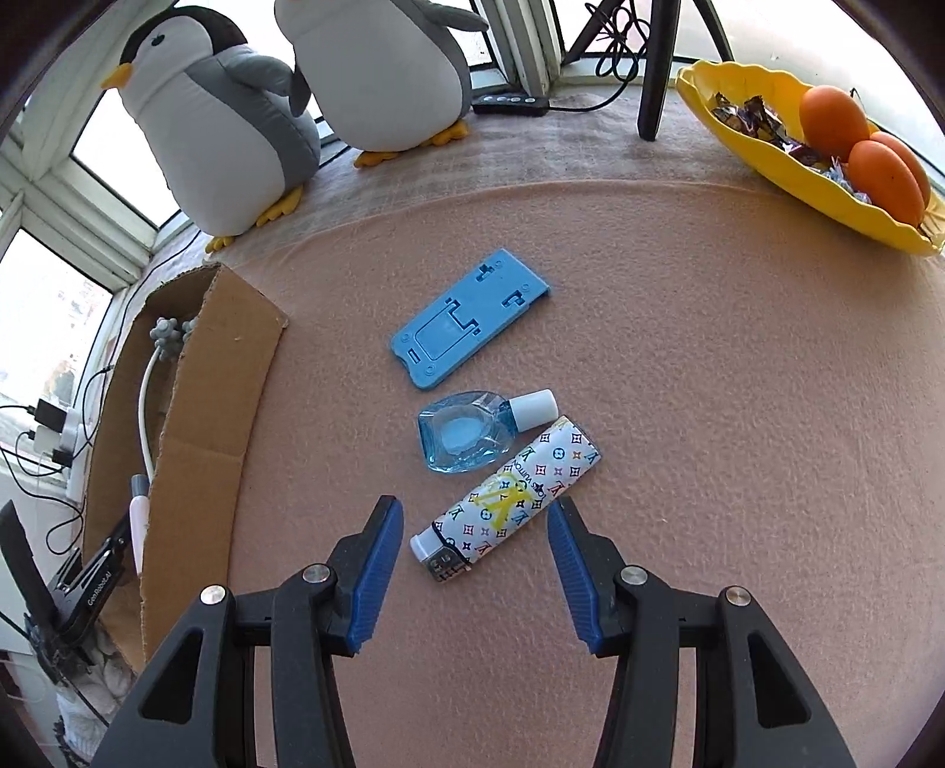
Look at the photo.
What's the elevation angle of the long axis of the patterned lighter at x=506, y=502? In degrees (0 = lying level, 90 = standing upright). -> 1 degree
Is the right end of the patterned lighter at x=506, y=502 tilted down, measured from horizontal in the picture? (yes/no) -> No
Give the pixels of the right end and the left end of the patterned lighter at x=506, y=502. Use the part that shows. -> x=584, y=434 and x=424, y=566
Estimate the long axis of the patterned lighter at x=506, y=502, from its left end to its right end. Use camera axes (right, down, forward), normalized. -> x=0.76, y=-0.66, z=0.01
